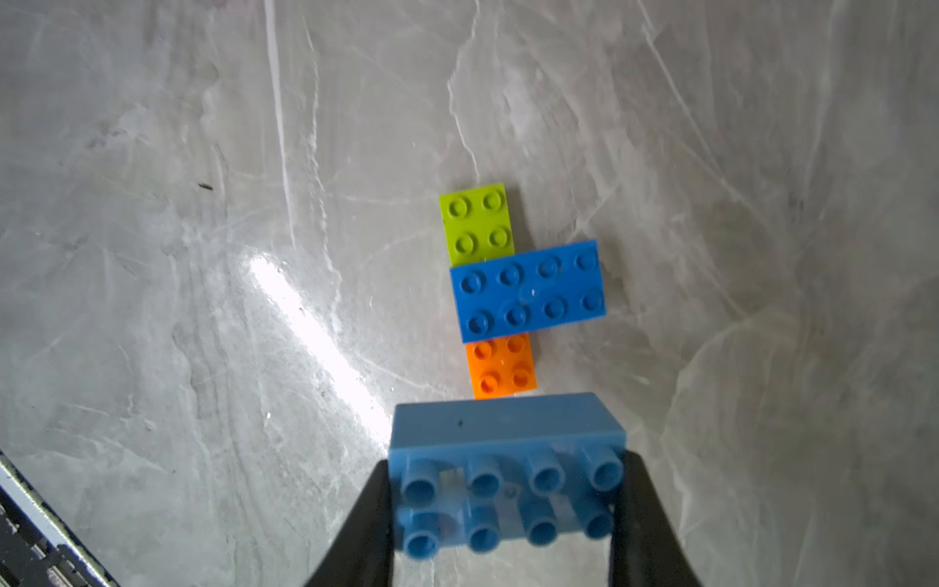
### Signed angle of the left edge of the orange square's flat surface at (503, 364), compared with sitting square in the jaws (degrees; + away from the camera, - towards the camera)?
-1

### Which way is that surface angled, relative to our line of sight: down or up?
Down

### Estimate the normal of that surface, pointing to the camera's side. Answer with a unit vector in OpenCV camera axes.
x=0.02, y=0.08, z=-1.00

